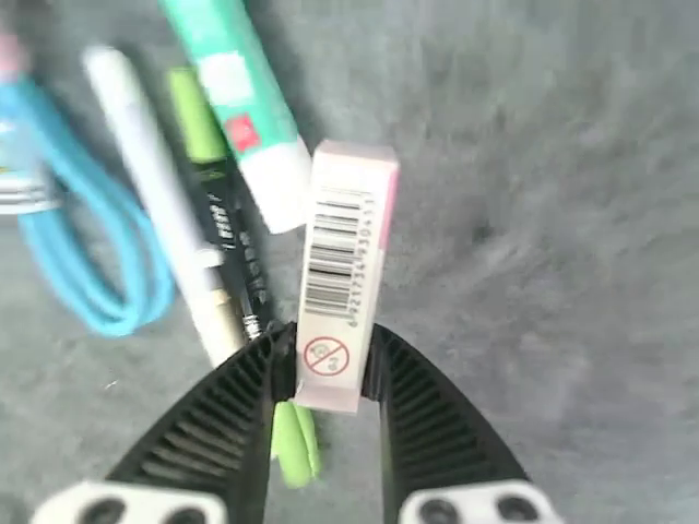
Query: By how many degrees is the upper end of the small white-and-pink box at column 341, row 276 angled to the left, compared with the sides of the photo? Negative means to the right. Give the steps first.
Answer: Ends: upper column 358, row 143; lower column 325, row 410
Result: -7
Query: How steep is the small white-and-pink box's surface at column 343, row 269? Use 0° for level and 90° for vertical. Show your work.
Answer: Normal (right, down, forward): [-0.08, 0.51, -0.86]
Up: [-0.03, 0.35, -0.93]
Result: 10°
